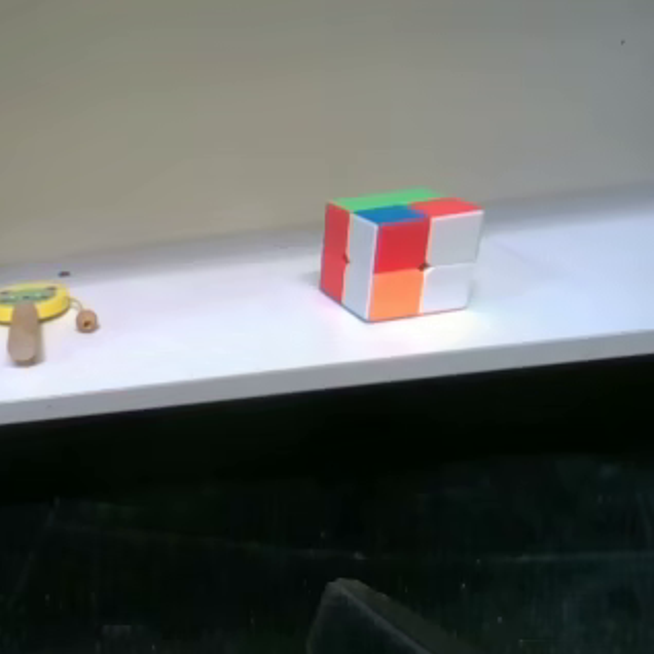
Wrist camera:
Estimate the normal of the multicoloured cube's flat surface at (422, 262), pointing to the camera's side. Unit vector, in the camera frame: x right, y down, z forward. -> [0.41, 0.44, -0.80]
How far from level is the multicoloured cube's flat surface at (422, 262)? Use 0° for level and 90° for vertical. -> 88 degrees
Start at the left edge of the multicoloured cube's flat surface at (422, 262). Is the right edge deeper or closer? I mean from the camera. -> Deeper
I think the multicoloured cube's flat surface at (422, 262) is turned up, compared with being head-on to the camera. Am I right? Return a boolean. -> False
